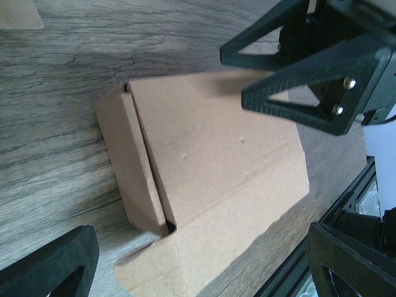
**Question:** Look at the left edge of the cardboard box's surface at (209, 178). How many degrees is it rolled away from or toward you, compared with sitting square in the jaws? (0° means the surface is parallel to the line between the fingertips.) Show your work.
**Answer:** Normal (right, down, forward): (0.64, -0.11, -0.76)
Line between the fingertips: (1.00, -0.01, -0.02)
Result: 41° toward me

